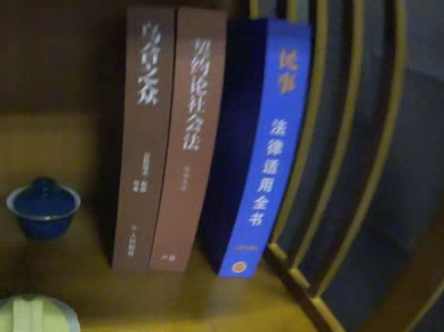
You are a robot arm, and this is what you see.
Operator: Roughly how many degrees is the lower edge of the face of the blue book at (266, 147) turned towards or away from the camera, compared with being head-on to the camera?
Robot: away from the camera by 20°
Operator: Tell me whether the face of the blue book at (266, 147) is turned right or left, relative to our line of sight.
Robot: right
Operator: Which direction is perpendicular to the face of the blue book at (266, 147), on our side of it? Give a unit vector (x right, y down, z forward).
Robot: [0.24, 0.37, -0.90]
